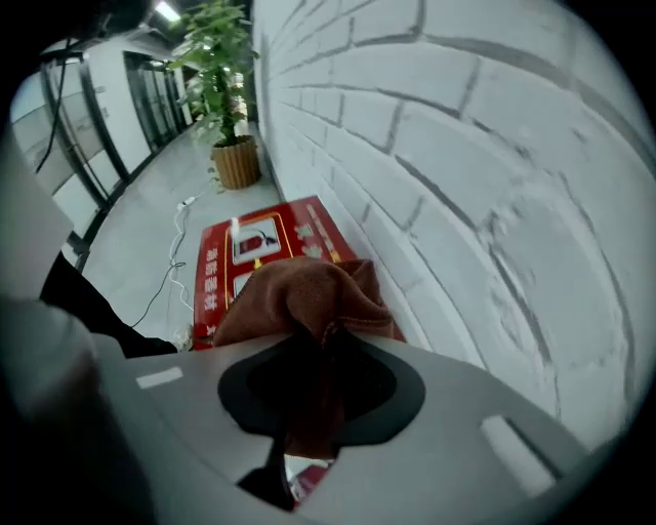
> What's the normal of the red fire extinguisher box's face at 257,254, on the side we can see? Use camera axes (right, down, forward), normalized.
(0.00, -0.54, -0.84)
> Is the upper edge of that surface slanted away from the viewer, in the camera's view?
Yes.
